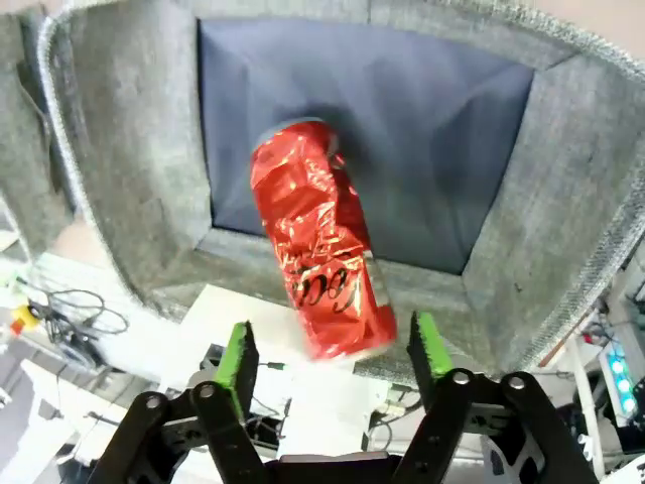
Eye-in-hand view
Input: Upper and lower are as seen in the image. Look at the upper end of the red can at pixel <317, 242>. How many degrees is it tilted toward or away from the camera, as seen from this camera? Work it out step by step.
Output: Ends: upper <281, 127>; lower <354, 356>
Axis, lower to upper (right, down, forward): x=-0.30, y=-0.95, z=-0.06
Result: Toward the camera by 4°
